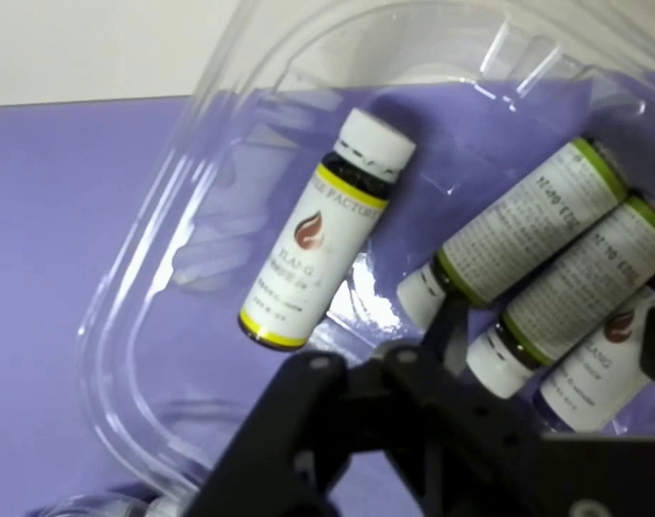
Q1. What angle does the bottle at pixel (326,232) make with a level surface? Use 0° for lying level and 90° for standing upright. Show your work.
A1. Ends: upper (383,121); lower (267,347)
Axis, lower to upper (right, down, forward): (0.42, -0.85, -0.32)
Up: (-0.24, 0.24, -0.94)
Result: 0 degrees

